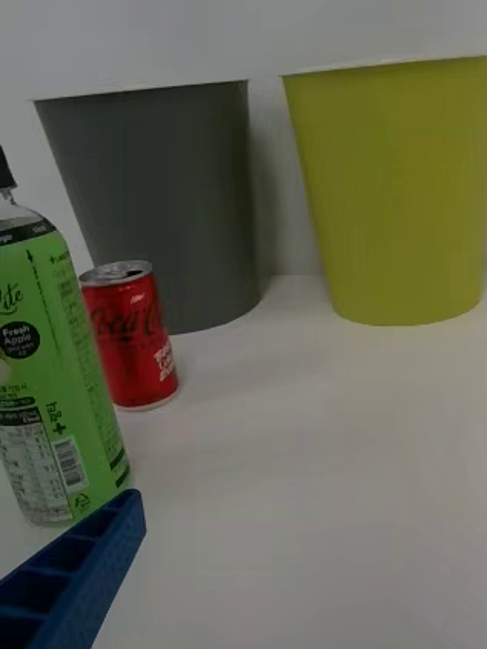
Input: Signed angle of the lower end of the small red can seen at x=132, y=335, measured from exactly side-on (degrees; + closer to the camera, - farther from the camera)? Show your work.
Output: Ends: lower x=151, y=407; upper x=113, y=263
Axis, upper to lower (right, down, forward): x=0.17, y=0.92, z=0.36
Result: -20
